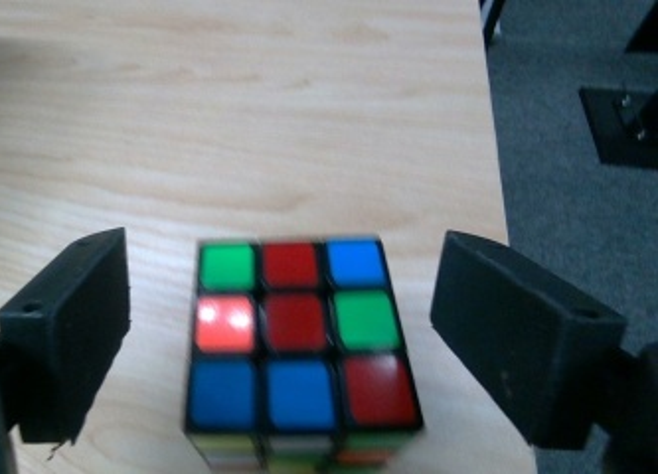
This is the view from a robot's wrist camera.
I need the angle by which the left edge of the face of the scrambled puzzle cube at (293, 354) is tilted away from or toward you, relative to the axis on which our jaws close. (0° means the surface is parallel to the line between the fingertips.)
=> 5 deg away.
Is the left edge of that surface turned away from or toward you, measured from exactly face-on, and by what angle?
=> 2 deg toward.
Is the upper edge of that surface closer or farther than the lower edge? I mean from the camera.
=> Farther.
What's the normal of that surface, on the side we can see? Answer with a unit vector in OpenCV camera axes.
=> x=0.09, y=-0.59, z=-0.80
